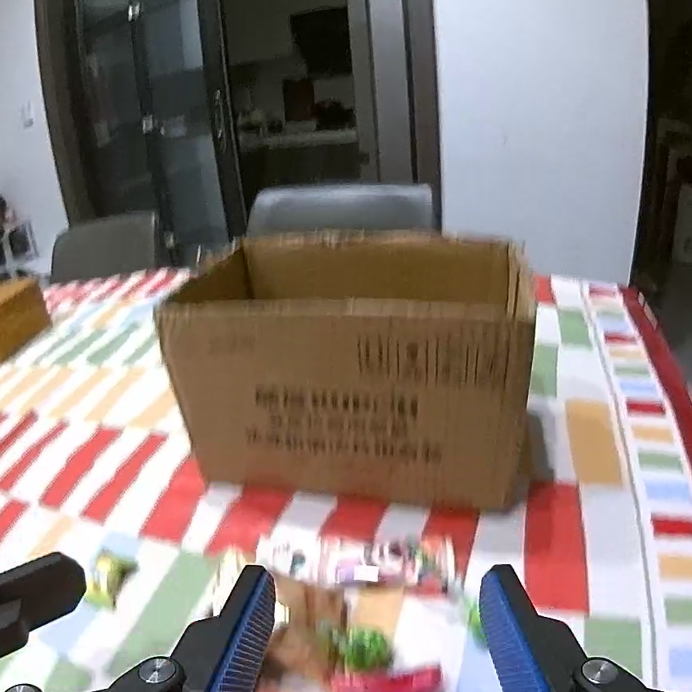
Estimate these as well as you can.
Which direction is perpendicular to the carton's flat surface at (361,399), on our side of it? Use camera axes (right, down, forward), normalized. [-0.25, 0.49, -0.84]
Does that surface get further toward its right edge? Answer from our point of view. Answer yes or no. No.
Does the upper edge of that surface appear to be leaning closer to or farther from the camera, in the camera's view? Closer to the camera.
